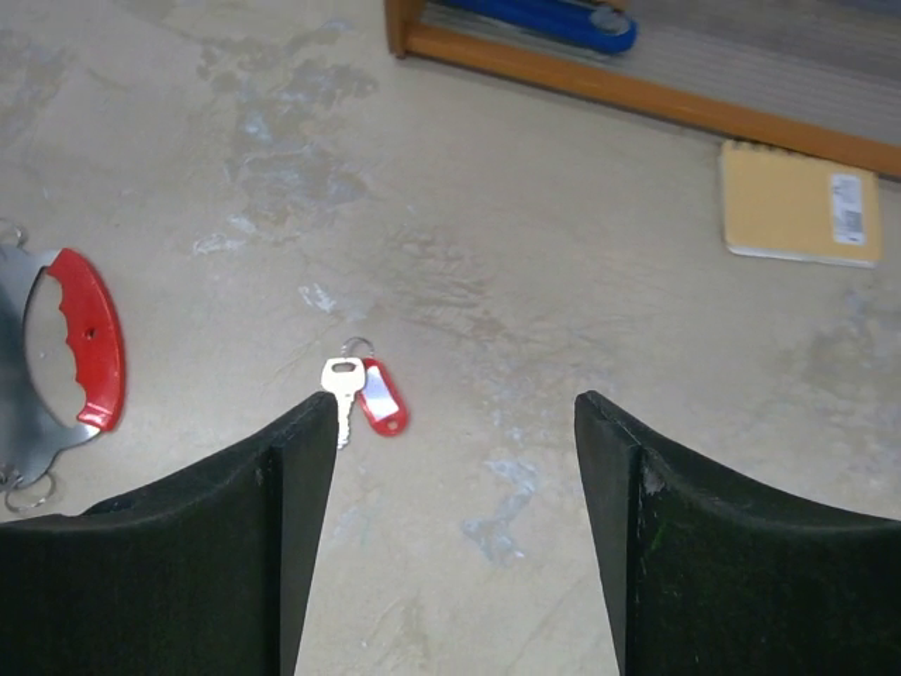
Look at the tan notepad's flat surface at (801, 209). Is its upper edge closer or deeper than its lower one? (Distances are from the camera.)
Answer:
deeper
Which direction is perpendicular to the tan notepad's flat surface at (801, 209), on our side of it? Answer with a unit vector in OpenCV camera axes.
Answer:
[-0.01, -0.22, -0.97]
